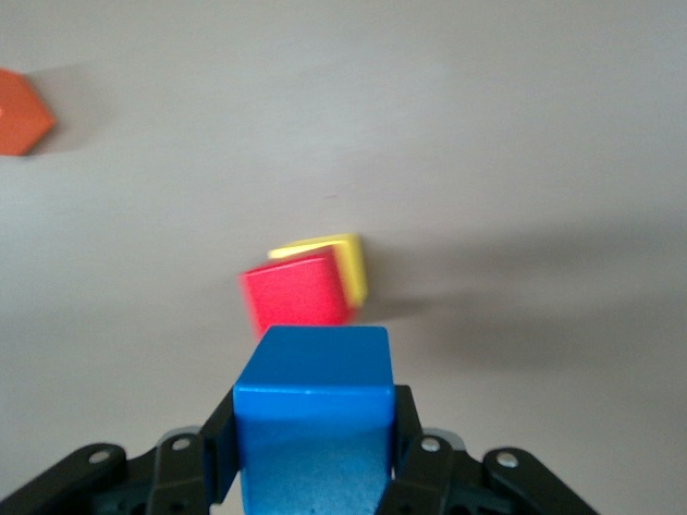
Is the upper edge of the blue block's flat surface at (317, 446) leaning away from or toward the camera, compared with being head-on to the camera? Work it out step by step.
Normal (right, down, forward): [-0.07, 0.13, -0.99]
Result: toward

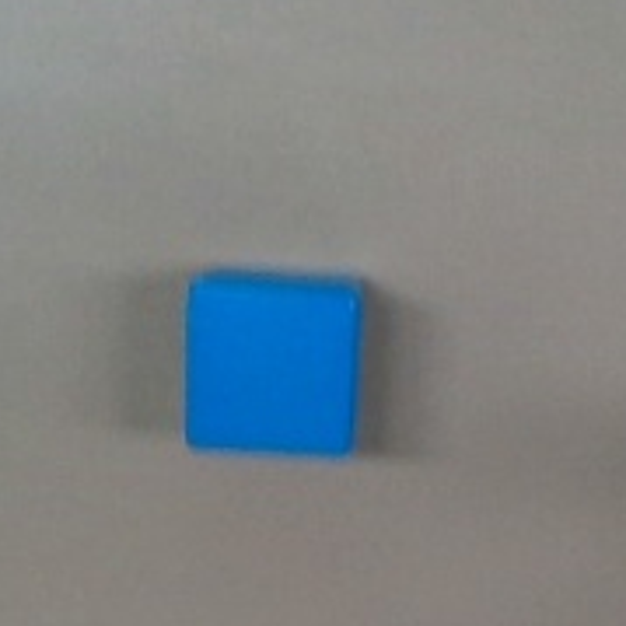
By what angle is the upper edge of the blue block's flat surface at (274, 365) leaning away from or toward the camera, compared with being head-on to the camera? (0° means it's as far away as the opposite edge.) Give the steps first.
Normal (right, down, forward): [-0.04, 0.14, -0.99]
Result: 10° toward

